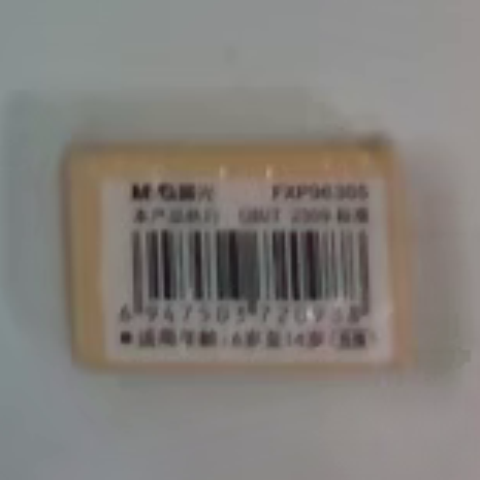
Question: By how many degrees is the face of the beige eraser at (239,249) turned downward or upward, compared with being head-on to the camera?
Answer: 4 degrees down

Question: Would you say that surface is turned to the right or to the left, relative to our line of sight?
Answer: right

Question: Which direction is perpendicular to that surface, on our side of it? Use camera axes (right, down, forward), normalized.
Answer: x=0.17, y=0.06, z=-0.98

